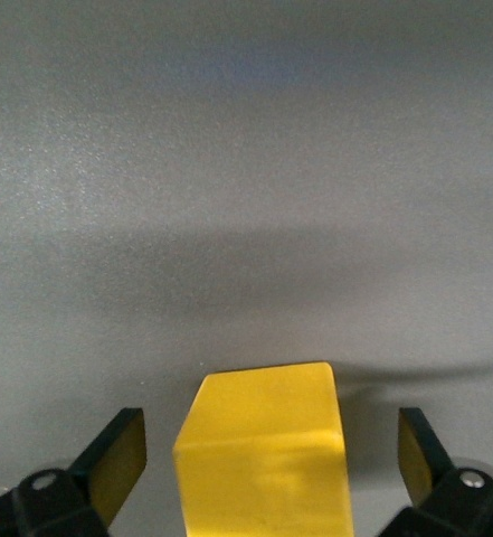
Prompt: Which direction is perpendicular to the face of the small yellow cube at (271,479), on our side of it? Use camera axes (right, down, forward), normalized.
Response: (-0.11, 0.15, -0.98)

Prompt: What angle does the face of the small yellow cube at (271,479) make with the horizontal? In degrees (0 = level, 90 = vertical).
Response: 2°

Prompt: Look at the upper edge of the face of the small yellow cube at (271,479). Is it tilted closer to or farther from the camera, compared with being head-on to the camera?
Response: closer

